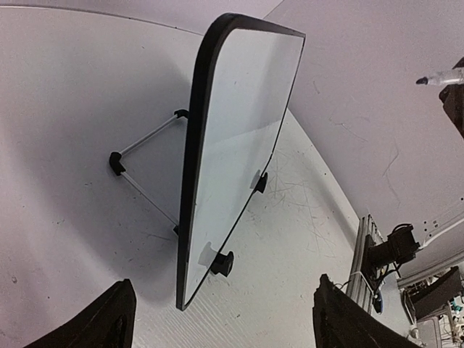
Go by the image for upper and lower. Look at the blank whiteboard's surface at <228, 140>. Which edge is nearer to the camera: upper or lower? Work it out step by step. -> Normal (right, down, forward): (0.91, 0.35, -0.20)
Result: The upper edge.
